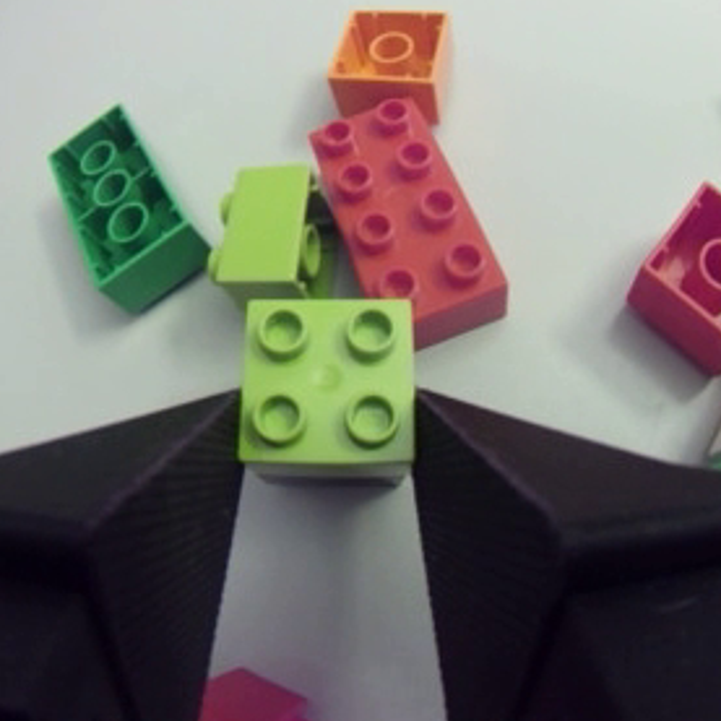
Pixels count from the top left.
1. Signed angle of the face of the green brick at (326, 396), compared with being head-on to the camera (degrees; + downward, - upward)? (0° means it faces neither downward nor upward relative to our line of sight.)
-12
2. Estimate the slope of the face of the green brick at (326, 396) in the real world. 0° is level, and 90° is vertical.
12 degrees.
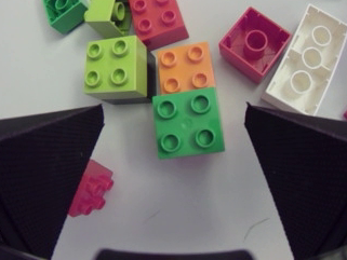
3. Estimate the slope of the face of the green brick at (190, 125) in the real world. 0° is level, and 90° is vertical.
1 degree.
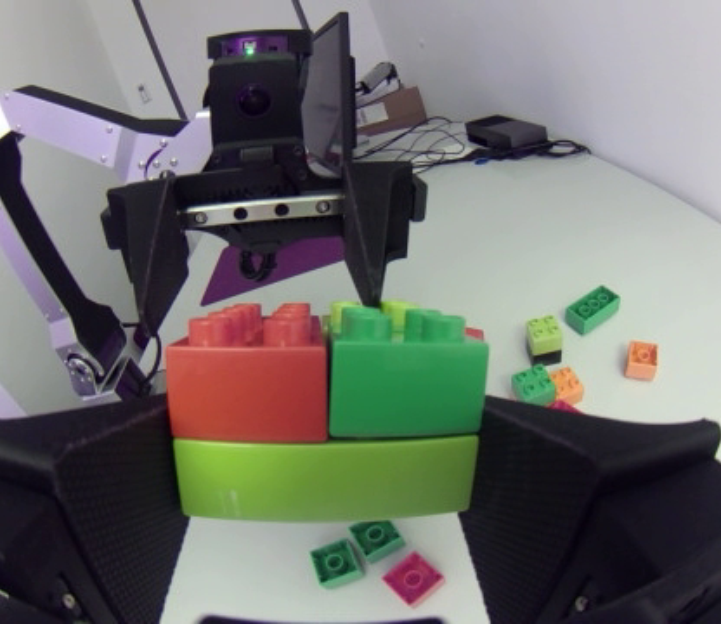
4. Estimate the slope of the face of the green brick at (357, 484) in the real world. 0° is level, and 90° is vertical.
67 degrees.
